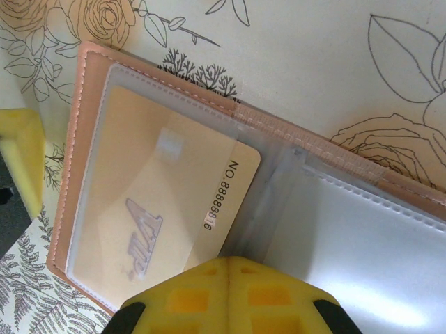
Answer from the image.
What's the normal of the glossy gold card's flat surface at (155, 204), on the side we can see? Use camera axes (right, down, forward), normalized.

(-0.33, 0.20, -0.92)

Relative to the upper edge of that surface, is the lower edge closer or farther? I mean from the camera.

farther

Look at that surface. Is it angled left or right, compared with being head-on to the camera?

left

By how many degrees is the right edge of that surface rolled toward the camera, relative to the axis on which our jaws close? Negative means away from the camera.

19

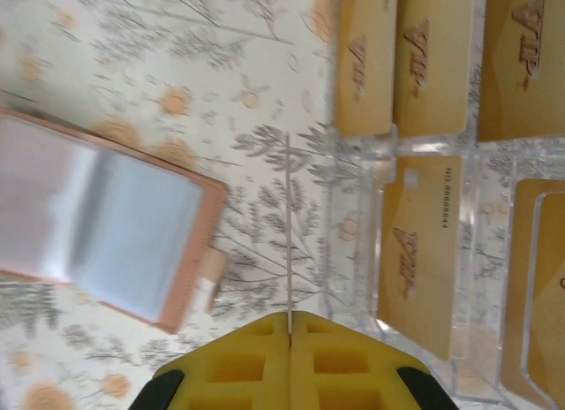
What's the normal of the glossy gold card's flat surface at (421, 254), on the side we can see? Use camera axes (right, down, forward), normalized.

(-0.94, 0.01, -0.35)

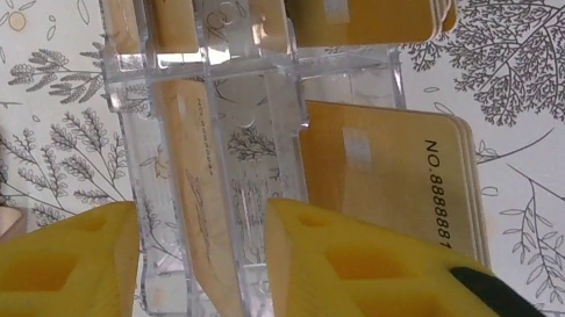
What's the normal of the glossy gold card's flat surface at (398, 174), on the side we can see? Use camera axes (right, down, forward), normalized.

(-0.82, 0.25, -0.52)

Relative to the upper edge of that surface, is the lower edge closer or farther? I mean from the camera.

farther

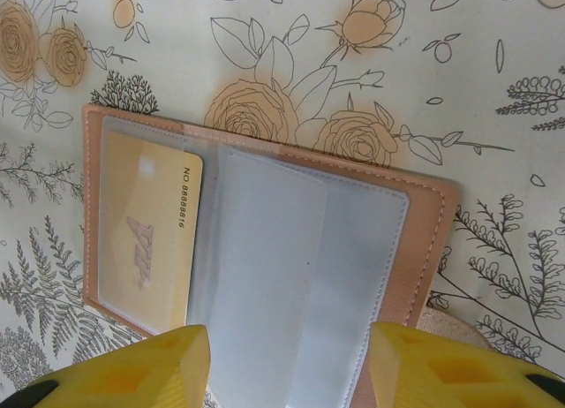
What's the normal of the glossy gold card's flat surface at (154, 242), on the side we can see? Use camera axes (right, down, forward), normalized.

(-0.43, 0.18, -0.89)

